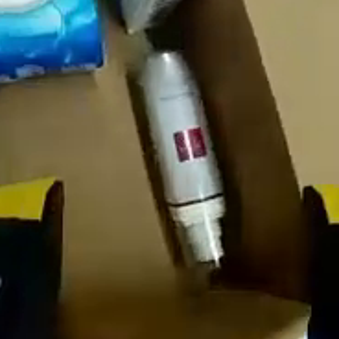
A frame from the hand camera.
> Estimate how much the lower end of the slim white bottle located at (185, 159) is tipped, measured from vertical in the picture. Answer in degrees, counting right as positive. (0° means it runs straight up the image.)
14
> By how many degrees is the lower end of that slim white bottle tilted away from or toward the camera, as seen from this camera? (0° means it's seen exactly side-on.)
away by 5°
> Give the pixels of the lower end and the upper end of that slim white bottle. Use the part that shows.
(213, 265) and (159, 52)
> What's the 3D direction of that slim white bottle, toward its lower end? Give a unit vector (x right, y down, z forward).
x=0.24, y=0.97, z=0.10
